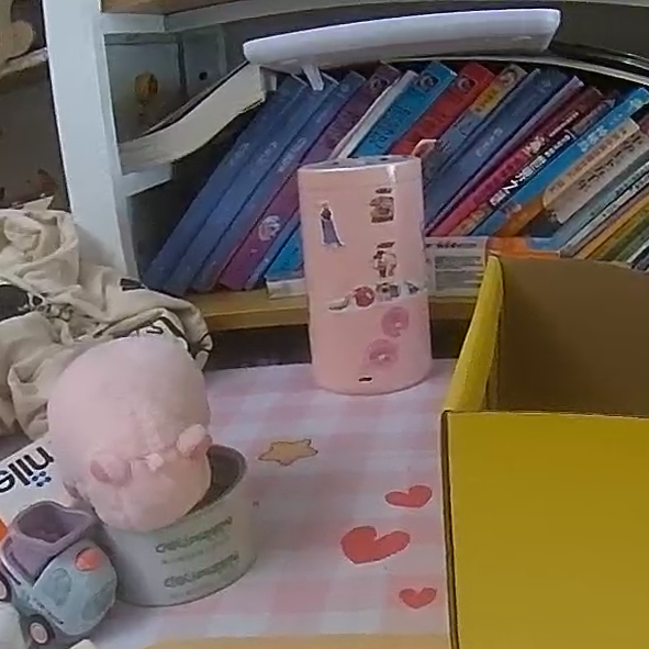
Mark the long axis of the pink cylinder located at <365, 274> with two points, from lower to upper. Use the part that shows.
<377, 393> and <354, 157>
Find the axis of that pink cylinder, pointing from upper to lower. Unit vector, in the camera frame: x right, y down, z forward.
x=0.13, y=0.95, z=0.27
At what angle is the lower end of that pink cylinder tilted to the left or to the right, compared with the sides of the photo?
5 degrees right.
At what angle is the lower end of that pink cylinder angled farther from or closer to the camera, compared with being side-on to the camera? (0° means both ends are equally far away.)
13 degrees farther.
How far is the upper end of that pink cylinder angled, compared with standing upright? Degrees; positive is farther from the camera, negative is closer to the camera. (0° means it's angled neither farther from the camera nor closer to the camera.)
2
